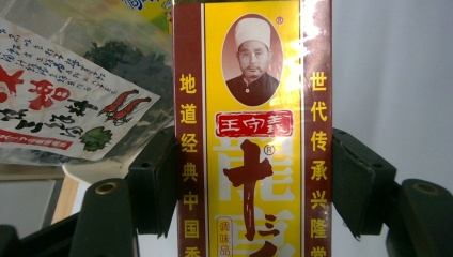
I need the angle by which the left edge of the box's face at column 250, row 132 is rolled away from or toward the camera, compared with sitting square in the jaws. 3° away
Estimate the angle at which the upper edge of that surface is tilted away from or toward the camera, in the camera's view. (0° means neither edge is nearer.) 2° toward
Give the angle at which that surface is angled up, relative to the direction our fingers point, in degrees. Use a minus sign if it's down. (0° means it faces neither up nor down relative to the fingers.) 16
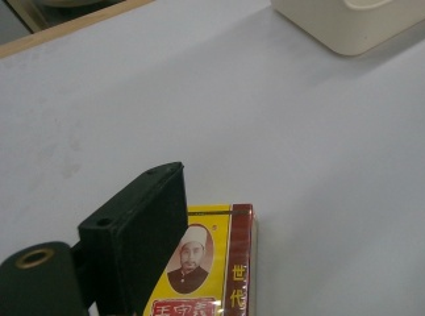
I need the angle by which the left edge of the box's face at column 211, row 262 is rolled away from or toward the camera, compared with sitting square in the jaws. 2° away
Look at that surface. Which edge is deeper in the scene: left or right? Left
